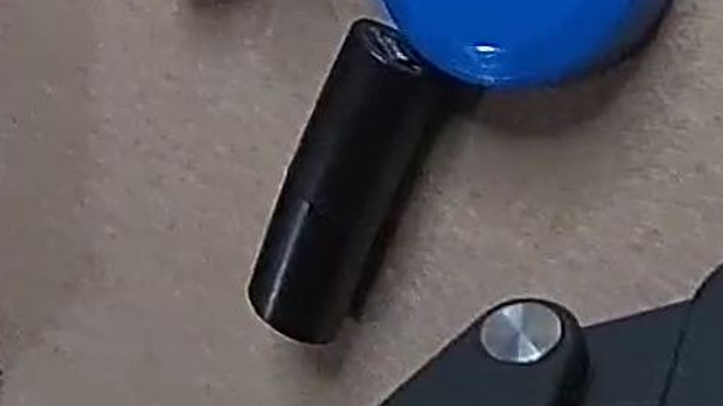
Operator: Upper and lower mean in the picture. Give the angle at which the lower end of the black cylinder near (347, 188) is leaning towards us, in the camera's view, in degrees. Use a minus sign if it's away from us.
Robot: -28
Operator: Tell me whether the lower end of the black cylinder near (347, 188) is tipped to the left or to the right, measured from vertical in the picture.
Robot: To the left
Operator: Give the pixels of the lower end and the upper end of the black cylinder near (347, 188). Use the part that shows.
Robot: (287, 338) and (416, 40)
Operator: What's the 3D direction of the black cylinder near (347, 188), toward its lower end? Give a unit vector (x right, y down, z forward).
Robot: x=-0.40, y=0.79, z=0.47
